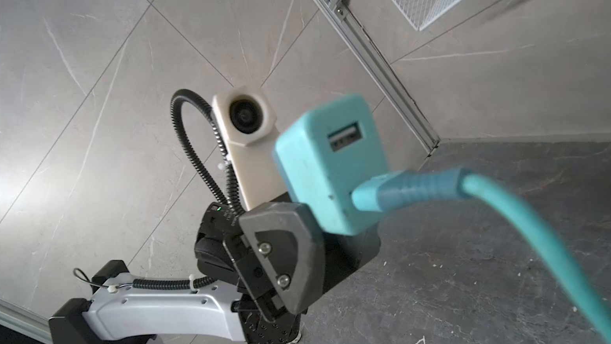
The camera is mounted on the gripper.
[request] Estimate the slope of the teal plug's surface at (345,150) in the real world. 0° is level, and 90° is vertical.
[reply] 83 degrees
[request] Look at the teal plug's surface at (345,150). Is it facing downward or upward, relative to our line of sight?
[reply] upward
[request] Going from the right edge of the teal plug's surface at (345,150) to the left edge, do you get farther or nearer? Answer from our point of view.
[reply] nearer
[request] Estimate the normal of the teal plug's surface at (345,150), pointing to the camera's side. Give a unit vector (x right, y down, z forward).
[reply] [0.21, -0.14, -0.97]
